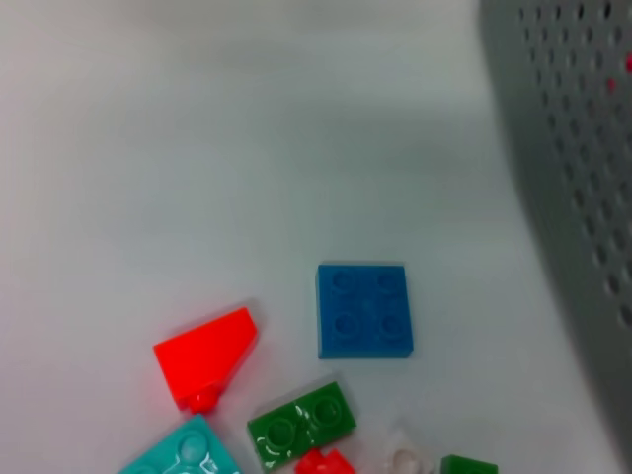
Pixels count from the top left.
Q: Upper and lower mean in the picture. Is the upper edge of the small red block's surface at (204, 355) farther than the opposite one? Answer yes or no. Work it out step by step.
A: Normal (right, down, forward): (0.14, -0.42, -0.90)
Result: Yes
